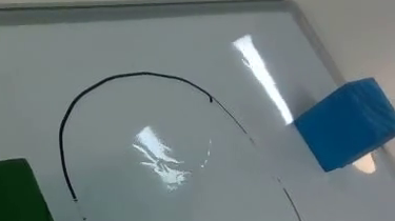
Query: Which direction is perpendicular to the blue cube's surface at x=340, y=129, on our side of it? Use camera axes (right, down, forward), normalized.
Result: [-0.55, 0.13, -0.83]
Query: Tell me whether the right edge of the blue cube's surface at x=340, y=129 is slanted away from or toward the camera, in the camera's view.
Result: Toward.
